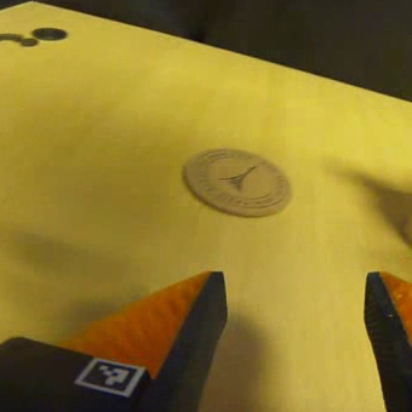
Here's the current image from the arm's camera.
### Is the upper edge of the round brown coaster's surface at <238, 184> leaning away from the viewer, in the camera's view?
yes

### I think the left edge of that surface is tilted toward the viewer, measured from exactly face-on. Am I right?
yes

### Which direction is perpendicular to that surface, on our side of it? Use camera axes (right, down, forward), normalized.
(0.19, -0.71, -0.68)

